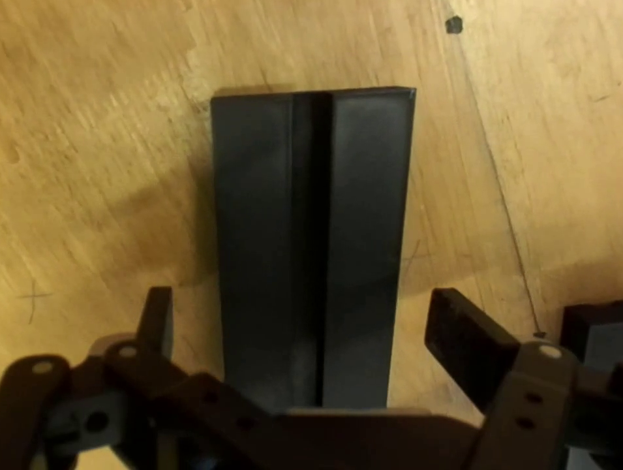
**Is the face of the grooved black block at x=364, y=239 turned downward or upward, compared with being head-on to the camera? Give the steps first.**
Normal (right, down, forward): [0.17, 0.35, -0.92]
Result: Down.

